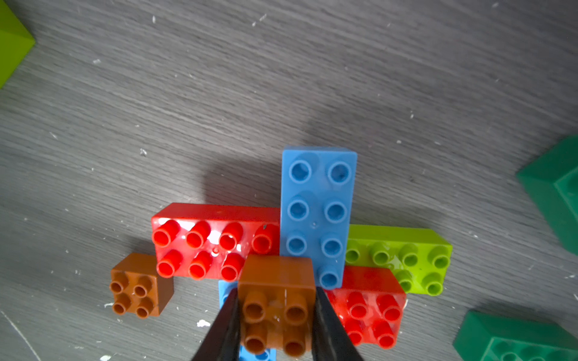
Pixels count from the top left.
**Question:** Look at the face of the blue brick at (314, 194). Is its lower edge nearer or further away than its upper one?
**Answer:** further away

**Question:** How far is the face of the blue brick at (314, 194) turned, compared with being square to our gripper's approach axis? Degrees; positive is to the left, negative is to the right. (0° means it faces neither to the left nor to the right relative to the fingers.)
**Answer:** 5

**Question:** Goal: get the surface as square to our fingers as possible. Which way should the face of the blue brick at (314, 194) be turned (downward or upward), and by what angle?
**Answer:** turn it 12° down

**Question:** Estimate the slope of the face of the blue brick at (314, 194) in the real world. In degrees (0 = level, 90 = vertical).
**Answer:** 2°

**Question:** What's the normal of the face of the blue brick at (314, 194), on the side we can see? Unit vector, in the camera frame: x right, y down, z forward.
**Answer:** x=-0.04, y=0.25, z=-0.97

